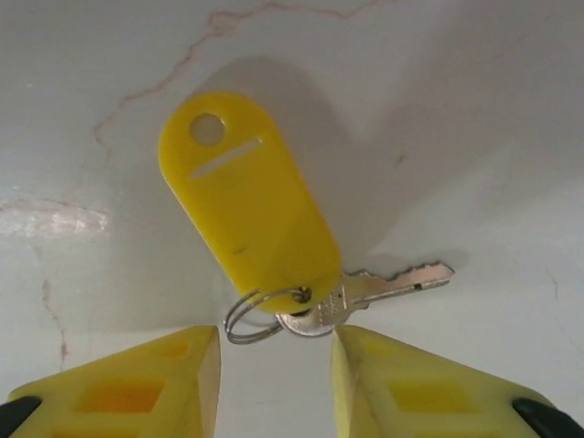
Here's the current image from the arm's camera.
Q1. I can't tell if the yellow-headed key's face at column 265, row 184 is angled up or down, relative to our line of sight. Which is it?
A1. Down.

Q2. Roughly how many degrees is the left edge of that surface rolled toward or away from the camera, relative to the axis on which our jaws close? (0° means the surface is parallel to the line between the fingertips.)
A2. Toward by 7°.

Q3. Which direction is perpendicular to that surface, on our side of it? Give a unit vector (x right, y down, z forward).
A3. [0.15, 0.43, -0.89]

